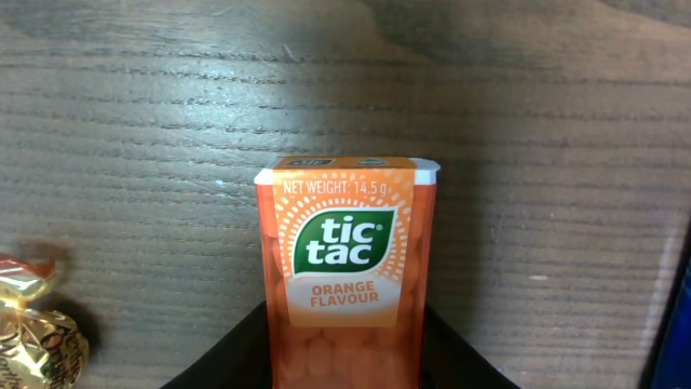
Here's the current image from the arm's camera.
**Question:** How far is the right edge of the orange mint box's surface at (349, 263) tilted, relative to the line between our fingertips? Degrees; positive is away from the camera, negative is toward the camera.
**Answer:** 4

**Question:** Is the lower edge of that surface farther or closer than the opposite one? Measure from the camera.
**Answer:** farther

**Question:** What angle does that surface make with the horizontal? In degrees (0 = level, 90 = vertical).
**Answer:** 4°

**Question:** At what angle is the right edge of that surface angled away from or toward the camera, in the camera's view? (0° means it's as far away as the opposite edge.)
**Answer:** away by 2°

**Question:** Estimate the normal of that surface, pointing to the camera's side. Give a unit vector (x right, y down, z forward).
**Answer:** [0.02, 0.19, -0.98]

